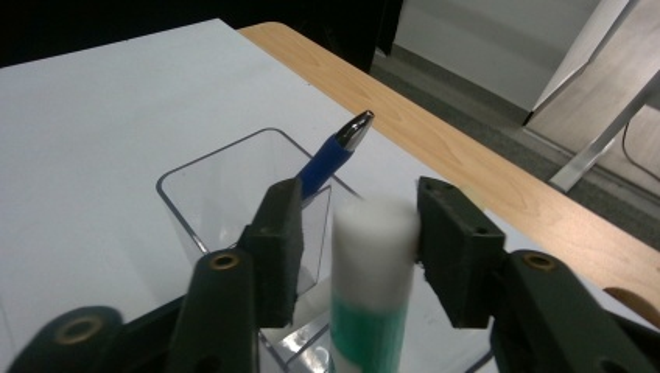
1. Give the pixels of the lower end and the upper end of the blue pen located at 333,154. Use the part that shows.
297,194 and 371,112
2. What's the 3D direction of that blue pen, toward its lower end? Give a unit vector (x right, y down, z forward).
[-0.57, 0.58, 0.58]
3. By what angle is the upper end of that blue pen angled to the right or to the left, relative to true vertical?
To the right by 26 deg
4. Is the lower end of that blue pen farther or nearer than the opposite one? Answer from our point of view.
Farther
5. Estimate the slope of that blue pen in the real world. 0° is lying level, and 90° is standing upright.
63 deg
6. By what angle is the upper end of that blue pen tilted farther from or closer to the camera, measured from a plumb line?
Farther from the camera by 7 deg
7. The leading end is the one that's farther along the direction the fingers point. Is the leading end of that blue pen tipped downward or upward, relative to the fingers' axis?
Downward
